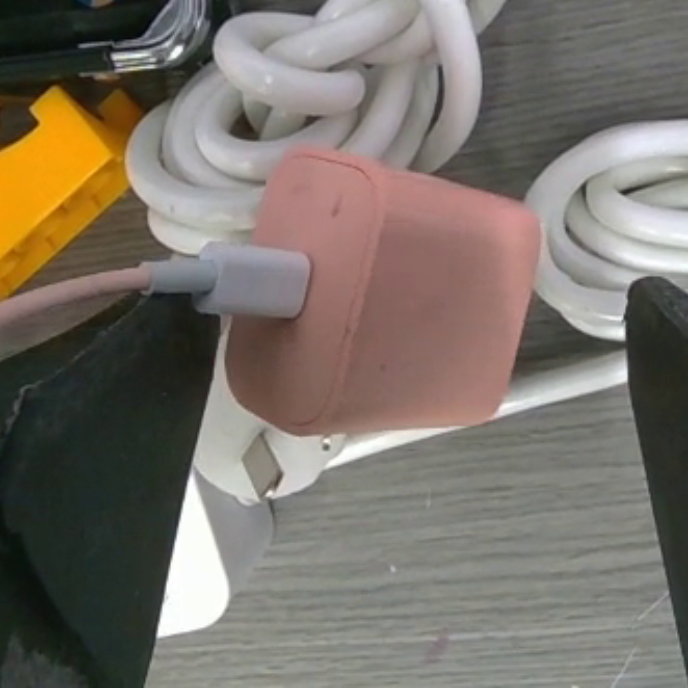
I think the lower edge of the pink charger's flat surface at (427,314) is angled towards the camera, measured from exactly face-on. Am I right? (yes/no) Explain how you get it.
Normal (right, down, forward): [0.51, 0.26, -0.82]
Result: No
